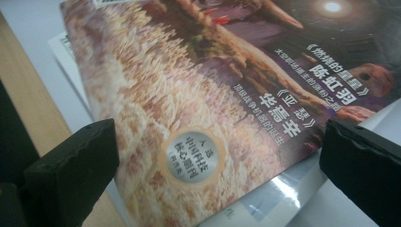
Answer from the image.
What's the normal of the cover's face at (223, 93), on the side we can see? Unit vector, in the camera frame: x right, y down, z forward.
[-0.09, -0.42, -0.90]
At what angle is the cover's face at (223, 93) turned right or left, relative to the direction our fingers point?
Left by 8 degrees.
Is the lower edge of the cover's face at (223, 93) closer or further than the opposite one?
Closer.
